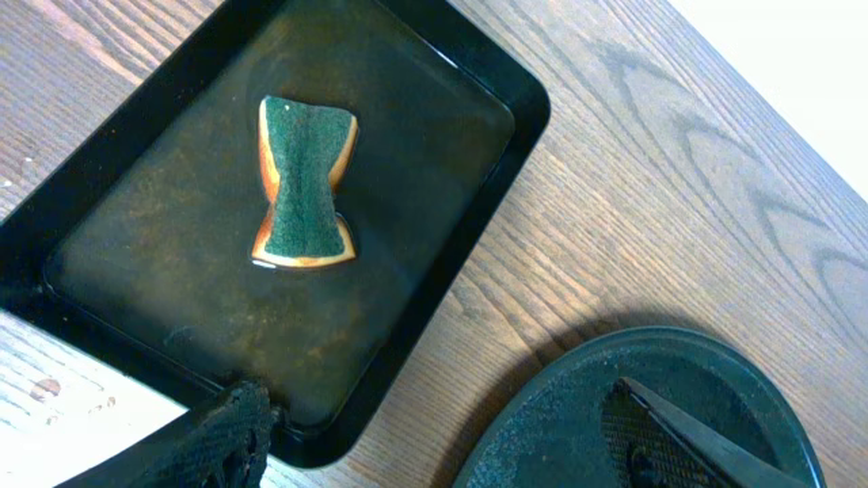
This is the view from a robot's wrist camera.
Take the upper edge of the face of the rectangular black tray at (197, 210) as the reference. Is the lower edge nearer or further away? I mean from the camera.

Nearer.

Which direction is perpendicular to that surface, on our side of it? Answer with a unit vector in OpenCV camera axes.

(0.33, -0.13, -0.94)

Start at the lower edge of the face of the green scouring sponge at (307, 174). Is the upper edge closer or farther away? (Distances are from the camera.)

Farther away.

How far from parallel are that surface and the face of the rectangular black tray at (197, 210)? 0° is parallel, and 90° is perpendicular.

1°.

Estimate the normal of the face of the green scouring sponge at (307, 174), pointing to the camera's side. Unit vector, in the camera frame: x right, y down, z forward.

(0.31, -0.12, -0.94)

